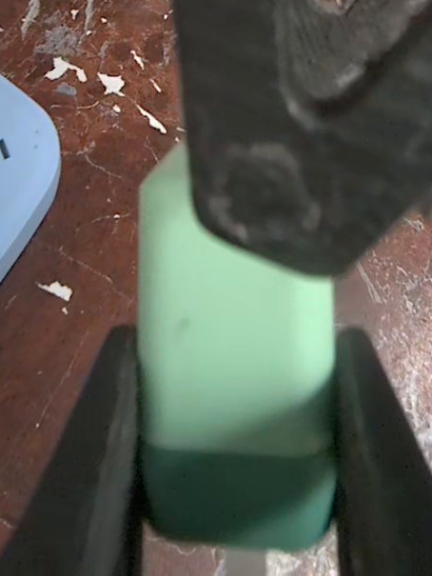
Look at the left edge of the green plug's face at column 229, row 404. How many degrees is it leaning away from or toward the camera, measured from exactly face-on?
away from the camera by 5 degrees
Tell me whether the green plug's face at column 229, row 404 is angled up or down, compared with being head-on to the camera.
down
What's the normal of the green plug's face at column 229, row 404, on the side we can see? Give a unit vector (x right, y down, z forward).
(-0.10, 0.29, -0.95)
